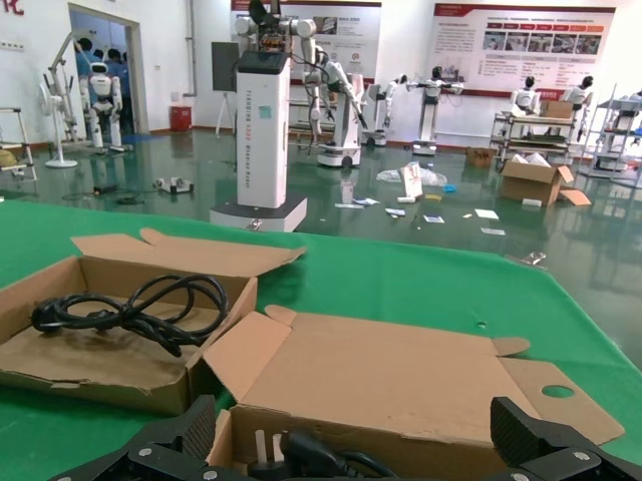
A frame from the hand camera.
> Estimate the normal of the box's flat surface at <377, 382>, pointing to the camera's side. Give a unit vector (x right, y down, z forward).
x=0.10, y=-0.98, z=-0.16
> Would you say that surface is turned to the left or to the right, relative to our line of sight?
Right
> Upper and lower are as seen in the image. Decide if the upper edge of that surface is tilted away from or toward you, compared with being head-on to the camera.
Away
